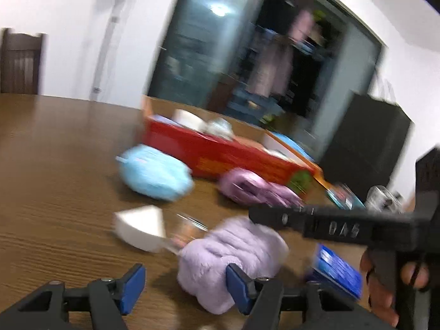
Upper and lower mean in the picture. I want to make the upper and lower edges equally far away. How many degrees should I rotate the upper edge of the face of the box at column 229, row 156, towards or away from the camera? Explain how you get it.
Normal (right, down, forward): (0.29, 0.43, -0.86)
Result: Turn it 25° away from the camera
